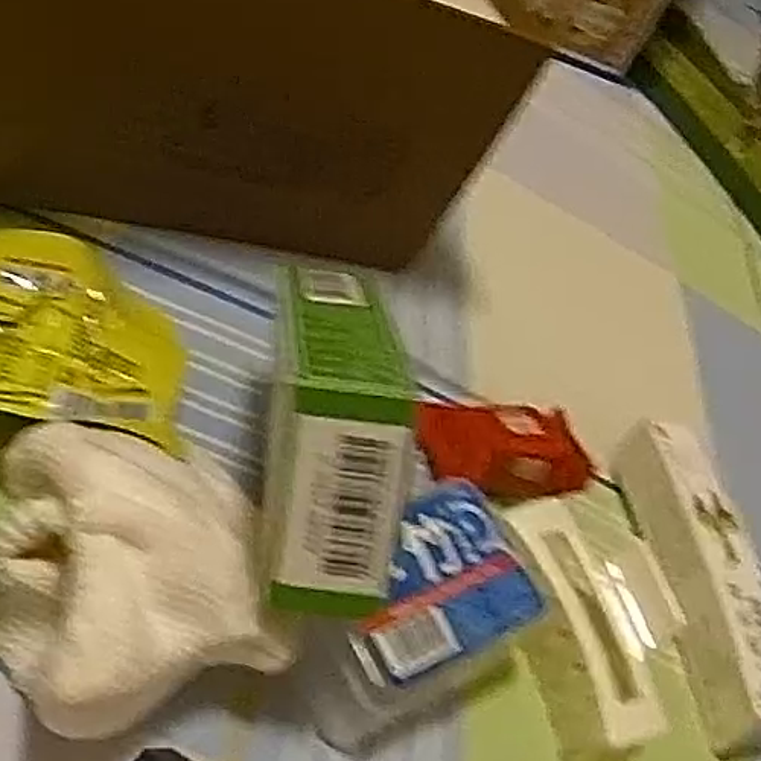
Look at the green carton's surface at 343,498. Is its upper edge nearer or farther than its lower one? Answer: Nearer
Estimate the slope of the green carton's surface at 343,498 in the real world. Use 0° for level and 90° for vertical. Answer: 65 degrees
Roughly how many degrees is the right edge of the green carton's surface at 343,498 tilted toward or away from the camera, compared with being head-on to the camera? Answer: 4 degrees away from the camera
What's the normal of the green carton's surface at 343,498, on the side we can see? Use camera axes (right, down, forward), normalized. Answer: (0.11, 0.30, -0.95)
